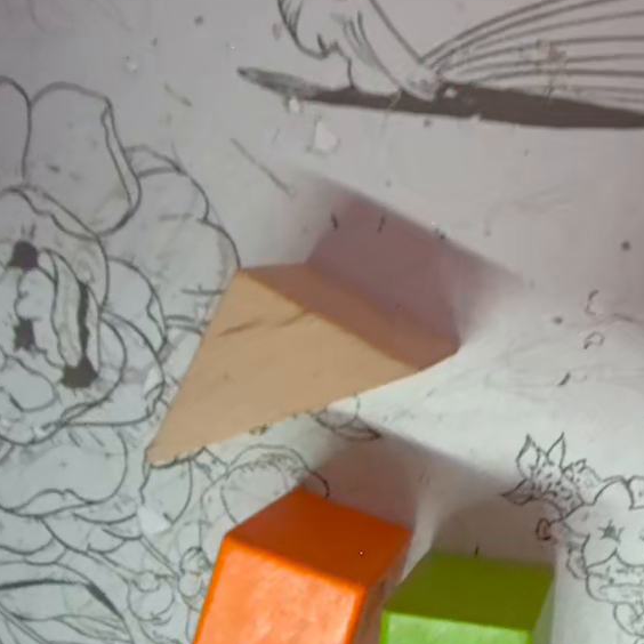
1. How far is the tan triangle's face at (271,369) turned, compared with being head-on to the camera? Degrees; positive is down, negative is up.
9
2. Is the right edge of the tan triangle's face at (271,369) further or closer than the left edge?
Closer
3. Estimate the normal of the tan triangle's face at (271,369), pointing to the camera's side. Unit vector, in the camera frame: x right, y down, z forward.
(-0.41, 0.09, -0.91)
